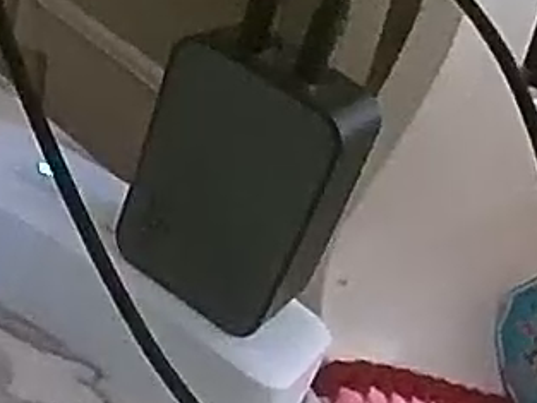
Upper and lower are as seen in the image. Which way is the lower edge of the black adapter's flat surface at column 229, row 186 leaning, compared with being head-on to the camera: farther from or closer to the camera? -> farther from the camera
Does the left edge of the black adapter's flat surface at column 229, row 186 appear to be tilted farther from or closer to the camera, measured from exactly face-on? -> farther from the camera
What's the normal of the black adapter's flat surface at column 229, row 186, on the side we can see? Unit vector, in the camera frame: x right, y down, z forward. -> x=-0.30, y=0.31, z=-0.90
